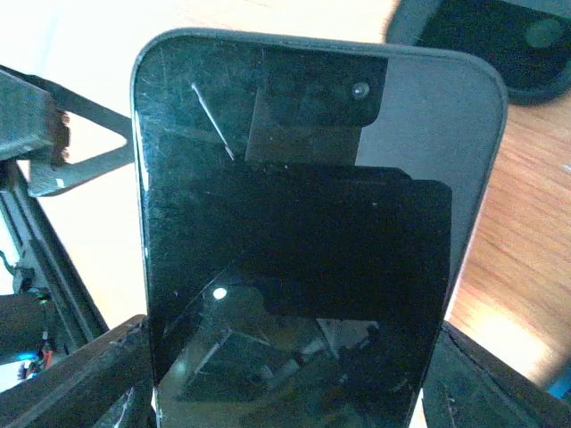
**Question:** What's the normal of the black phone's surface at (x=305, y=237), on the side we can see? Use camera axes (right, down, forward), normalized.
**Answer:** [-0.06, 0.26, -0.96]

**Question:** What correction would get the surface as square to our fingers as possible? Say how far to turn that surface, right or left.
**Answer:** Turn it right by 3 degrees.

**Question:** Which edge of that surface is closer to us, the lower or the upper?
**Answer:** Upper.

